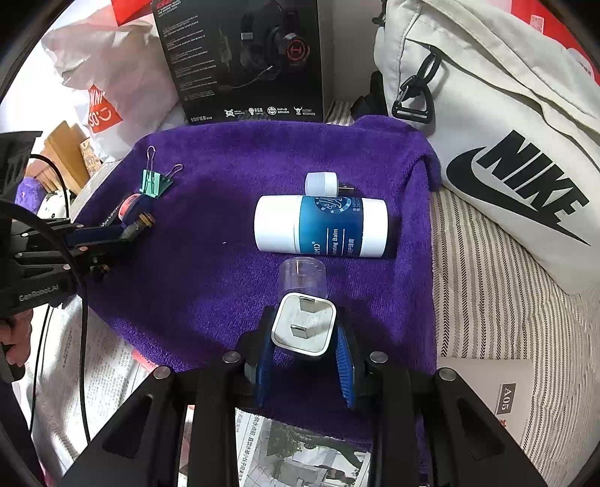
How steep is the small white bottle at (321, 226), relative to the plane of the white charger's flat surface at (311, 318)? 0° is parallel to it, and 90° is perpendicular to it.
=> 2 degrees
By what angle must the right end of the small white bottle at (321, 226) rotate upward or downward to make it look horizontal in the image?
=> Turn it 3 degrees upward
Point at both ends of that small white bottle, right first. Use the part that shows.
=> (387, 231) and (254, 223)
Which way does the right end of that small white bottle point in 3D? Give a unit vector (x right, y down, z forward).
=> (0.99, 0.06, -0.15)
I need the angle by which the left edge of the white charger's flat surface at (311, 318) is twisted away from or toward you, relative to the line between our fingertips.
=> 3 degrees away from me
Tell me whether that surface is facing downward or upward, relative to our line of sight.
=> Upward
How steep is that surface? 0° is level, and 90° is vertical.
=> 1 degree
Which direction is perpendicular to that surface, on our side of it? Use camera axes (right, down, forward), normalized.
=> (-0.06, -0.55, -0.84)
